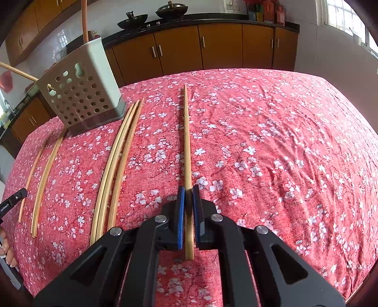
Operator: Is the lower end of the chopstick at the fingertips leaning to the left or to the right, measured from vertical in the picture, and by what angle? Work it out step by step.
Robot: Ends: lower (190, 259); upper (185, 84)
Result: 2 degrees right
